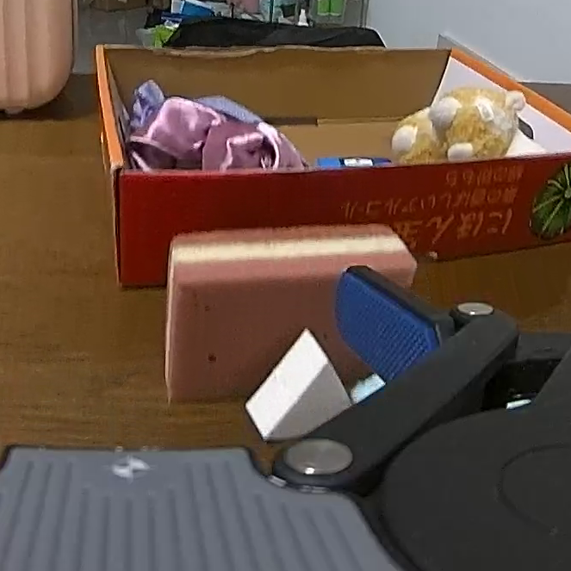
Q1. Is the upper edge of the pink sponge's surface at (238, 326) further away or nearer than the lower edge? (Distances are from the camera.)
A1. Nearer.

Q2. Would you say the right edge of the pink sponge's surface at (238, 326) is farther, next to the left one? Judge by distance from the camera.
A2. Yes.

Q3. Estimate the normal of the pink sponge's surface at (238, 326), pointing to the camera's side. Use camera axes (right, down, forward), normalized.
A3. x=0.25, y=0.59, z=-0.77

